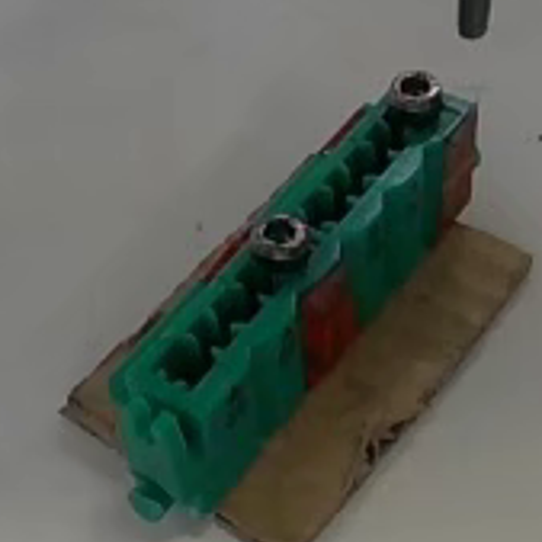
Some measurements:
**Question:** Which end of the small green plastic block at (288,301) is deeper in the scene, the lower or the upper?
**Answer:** Upper.

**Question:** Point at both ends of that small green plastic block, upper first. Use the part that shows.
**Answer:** (468,100) and (115,493)

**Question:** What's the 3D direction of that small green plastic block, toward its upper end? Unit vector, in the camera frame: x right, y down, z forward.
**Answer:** (0.57, -0.62, 0.54)

